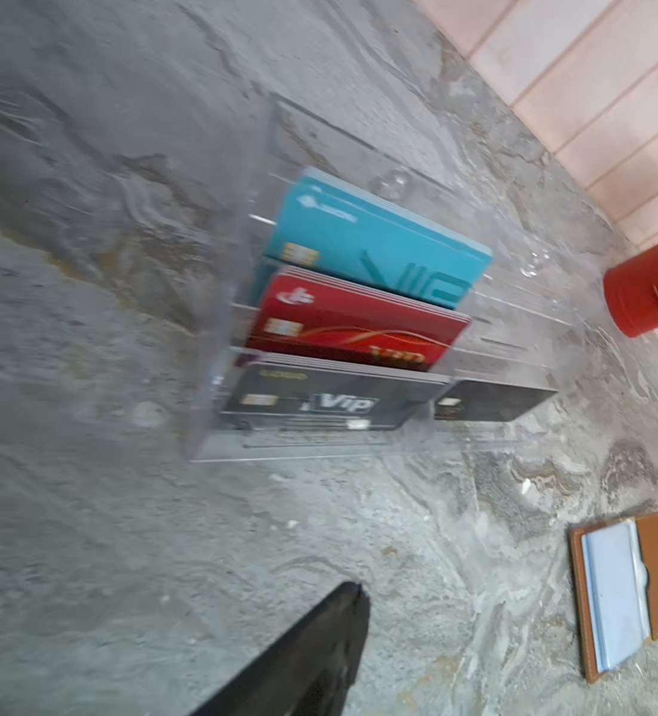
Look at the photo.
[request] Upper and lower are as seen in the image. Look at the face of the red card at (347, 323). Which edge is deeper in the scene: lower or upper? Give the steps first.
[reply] Normal (right, down, forward): x=0.08, y=0.78, z=-0.62
Result: the lower edge
